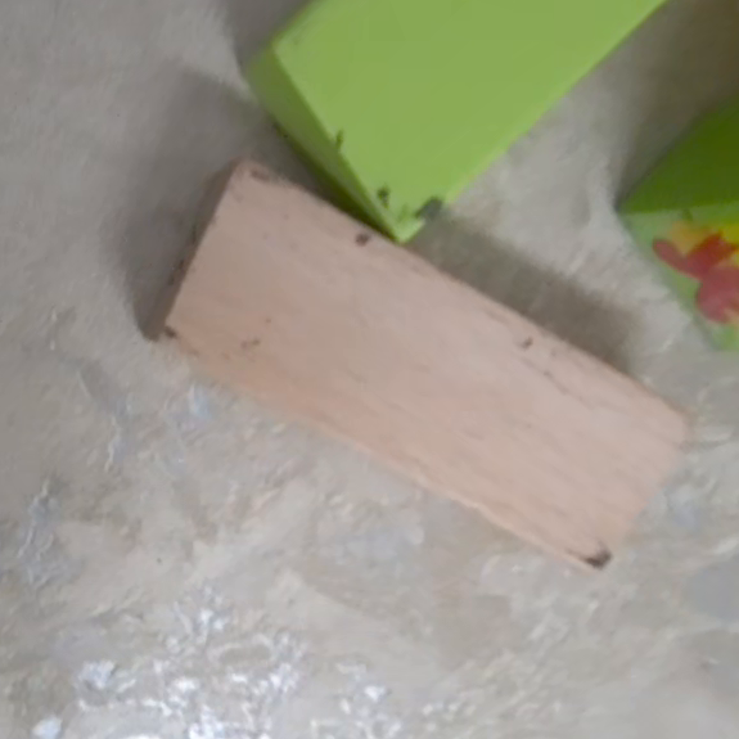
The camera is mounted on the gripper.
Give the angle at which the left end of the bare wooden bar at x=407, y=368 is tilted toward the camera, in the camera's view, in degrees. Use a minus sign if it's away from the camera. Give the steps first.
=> Ends: left x=190, y=250; right x=652, y=502
Axis, right to left (right, down, forward): x=-0.82, y=-0.45, z=-0.35
Result: 24
